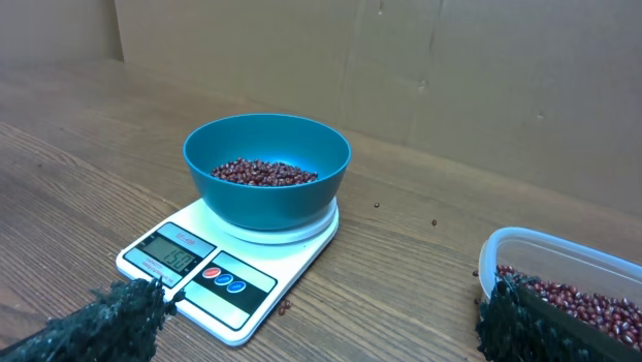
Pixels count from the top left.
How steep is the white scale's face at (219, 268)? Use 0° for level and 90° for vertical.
6 degrees
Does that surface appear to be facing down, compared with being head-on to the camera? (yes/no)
no
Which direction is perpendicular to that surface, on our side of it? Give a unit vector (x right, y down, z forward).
[0.05, -0.80, -0.60]
